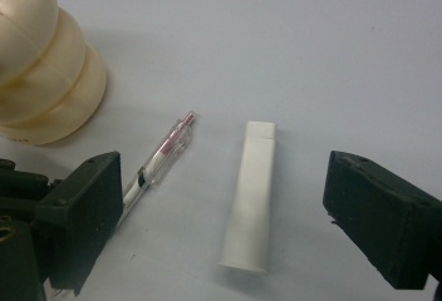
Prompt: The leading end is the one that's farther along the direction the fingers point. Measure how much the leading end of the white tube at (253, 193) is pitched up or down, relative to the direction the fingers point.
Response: 49° up

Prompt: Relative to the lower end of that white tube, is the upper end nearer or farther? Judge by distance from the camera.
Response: Farther

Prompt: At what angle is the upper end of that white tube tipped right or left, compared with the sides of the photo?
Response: 7° right

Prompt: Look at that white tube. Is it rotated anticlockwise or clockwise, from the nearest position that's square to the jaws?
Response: Clockwise

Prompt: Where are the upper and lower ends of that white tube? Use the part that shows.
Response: (261, 121) and (244, 270)

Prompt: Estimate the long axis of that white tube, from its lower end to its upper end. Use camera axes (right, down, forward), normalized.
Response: [0.16, -0.90, 0.41]

